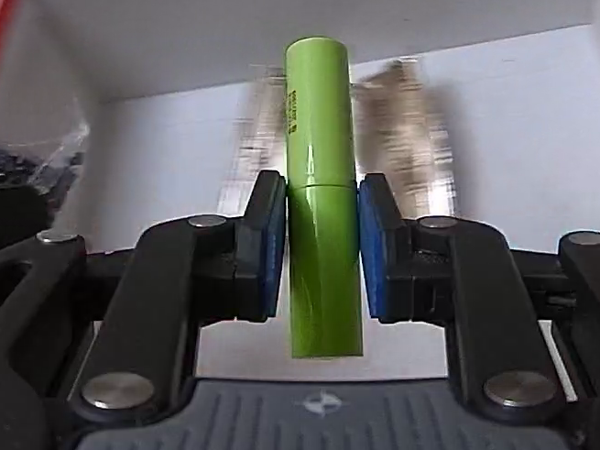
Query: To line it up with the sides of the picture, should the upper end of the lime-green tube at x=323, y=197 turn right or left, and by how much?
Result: Turn it 2° right
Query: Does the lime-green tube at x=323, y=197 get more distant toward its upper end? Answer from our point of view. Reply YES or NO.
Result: YES
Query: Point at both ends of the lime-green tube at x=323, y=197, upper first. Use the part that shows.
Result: x=317, y=37 and x=329, y=356
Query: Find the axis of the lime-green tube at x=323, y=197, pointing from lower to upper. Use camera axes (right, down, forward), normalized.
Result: [-0.02, -0.96, 0.29]
